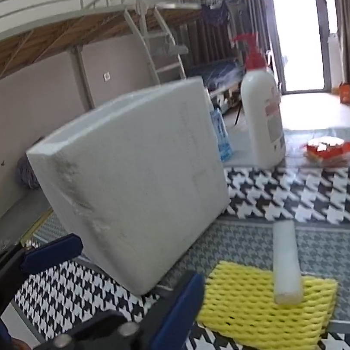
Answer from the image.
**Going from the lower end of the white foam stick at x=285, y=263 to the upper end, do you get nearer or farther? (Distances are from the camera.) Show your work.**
Ends: upper x=284, y=220; lower x=288, y=304
Axis, lower to upper (right, down, forward): (0.35, -0.35, 0.87)
Result: Farther.

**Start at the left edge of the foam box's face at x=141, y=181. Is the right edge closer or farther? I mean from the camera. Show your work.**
Normal (right, down, forward): (0.65, 0.10, -0.75)
Result: Farther.

